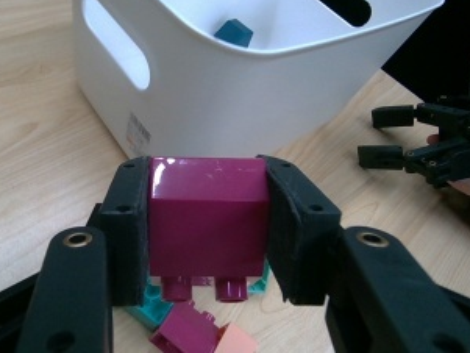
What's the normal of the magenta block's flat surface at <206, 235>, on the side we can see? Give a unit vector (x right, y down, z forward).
[0.14, 0.30, -0.94]
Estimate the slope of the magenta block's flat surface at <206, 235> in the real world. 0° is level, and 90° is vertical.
53°
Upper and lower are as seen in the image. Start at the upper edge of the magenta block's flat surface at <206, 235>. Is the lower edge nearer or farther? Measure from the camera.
farther
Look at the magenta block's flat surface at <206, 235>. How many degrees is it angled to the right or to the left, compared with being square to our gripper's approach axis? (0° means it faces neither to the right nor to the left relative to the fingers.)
2° left
